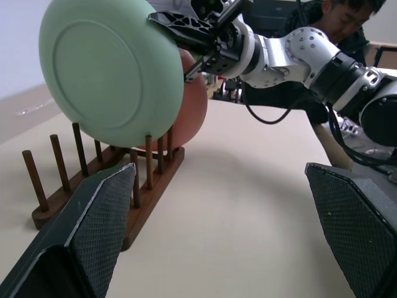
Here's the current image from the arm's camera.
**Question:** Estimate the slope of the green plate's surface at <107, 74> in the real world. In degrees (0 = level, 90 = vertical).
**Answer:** 89°

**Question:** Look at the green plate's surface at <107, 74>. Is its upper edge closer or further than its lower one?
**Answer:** closer

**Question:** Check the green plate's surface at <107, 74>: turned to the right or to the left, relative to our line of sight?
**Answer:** to the left

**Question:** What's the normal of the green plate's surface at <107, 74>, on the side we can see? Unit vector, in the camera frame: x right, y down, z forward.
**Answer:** (-0.29, 0.46, -0.84)

